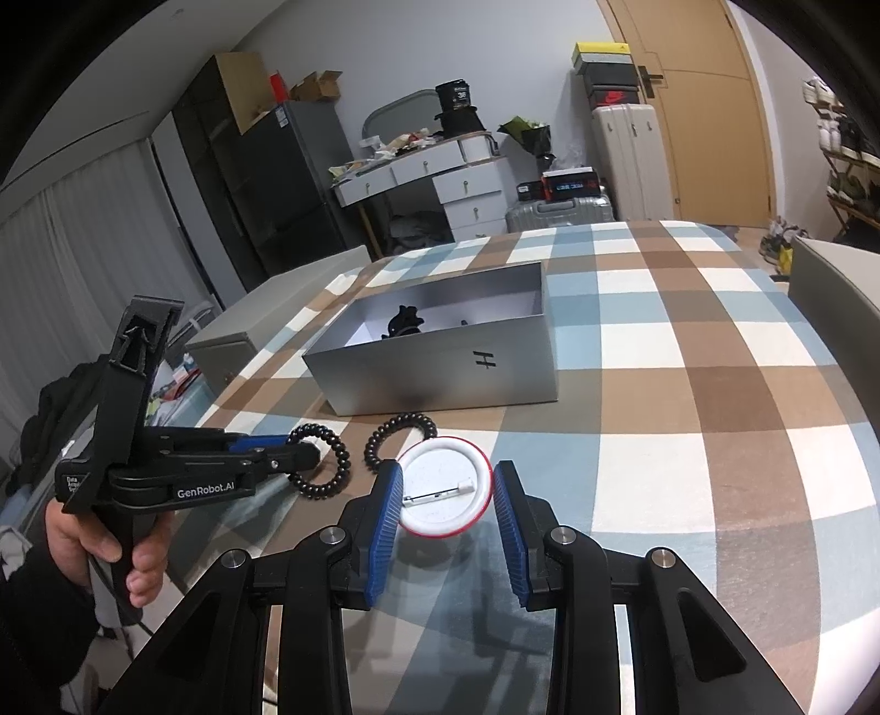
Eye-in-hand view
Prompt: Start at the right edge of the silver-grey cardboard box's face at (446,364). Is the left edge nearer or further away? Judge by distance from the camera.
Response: Further away

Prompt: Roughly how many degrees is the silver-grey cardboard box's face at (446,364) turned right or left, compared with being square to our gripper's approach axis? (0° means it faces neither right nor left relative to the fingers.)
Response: Left by 14 degrees

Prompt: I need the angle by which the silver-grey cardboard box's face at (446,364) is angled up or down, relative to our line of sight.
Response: Down by 36 degrees

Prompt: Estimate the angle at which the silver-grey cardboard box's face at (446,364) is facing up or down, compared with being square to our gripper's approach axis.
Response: Down by 25 degrees

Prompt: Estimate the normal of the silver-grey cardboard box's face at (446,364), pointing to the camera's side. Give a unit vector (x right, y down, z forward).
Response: x=-0.25, y=0.56, z=-0.79

